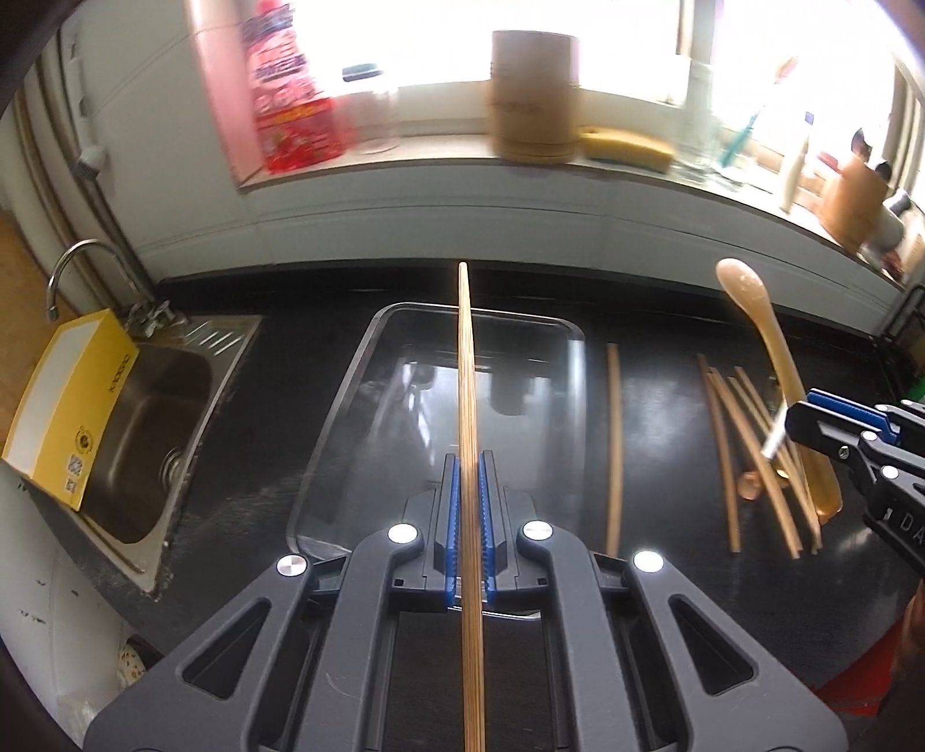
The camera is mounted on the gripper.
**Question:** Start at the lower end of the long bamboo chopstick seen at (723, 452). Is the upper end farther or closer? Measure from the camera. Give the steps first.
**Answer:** Ends: upper (699, 353); lower (735, 553)
Axis, lower to upper (right, down, forward): x=0.15, y=-0.81, z=0.57
Result: farther

